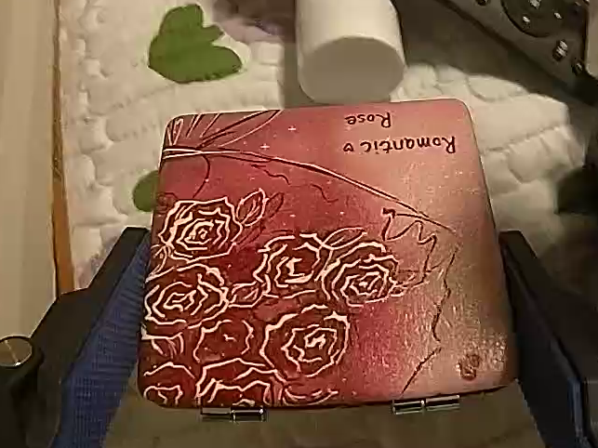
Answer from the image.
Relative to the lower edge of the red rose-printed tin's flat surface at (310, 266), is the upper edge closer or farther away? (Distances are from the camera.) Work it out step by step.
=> Normal (right, down, forward): [-0.08, -0.44, -0.90]
Result: farther away
